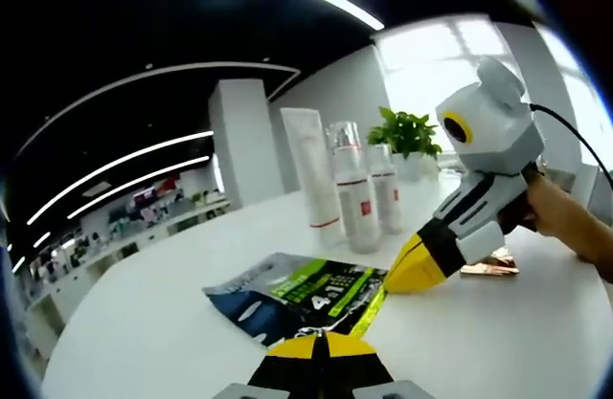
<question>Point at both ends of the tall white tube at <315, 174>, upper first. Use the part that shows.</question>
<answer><295, 104> and <334, 245></answer>
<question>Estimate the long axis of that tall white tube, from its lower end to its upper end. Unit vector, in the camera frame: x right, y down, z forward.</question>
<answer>x=-0.27, y=-0.96, z=-0.05</answer>
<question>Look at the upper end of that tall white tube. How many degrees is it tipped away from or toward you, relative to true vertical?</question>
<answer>4° away.</answer>
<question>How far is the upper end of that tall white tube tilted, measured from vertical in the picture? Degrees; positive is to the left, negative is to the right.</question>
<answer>16</answer>
